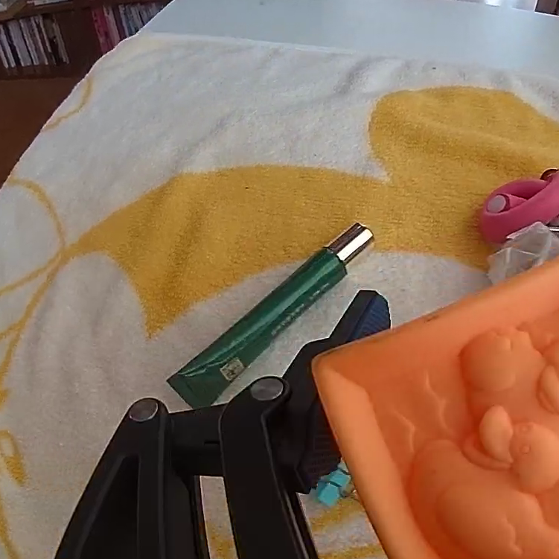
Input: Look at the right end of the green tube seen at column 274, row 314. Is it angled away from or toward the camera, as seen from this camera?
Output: away
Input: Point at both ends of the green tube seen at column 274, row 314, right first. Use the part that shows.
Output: column 369, row 230 and column 182, row 400
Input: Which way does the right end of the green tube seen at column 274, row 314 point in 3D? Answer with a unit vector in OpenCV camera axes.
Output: [0.74, -0.62, 0.26]
